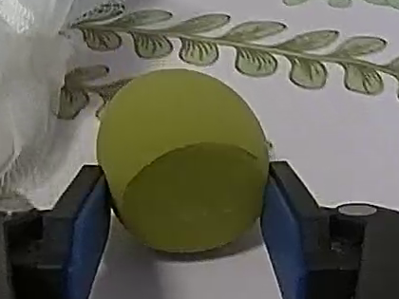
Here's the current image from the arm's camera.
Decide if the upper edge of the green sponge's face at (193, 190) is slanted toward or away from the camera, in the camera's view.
Toward.
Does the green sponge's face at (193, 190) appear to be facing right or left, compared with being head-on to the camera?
Right.
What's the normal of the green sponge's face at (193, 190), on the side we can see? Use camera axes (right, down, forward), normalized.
[0.13, 0.63, -0.76]
